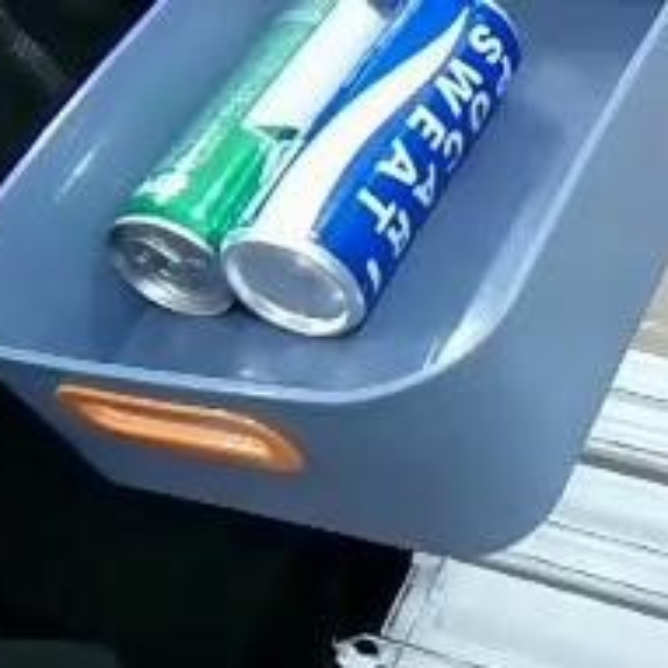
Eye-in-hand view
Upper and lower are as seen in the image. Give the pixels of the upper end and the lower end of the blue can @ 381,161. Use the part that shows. 498,5 and 271,322
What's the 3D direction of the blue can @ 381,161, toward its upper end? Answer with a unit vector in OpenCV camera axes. [0.46, -0.76, 0.47]
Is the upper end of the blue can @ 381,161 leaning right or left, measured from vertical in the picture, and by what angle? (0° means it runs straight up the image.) Right by 36 degrees.
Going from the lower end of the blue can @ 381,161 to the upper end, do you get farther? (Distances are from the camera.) Yes.
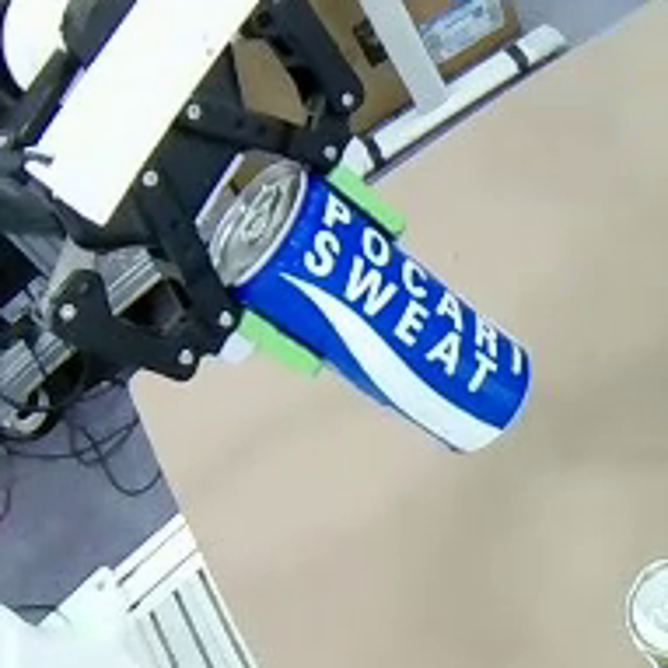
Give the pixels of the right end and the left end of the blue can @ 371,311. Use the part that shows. 514,416 and 230,204
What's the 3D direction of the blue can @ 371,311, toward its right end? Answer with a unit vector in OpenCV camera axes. [0.71, 0.48, 0.52]
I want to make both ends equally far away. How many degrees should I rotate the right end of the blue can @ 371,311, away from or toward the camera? Turn it toward the camera by 33 degrees.
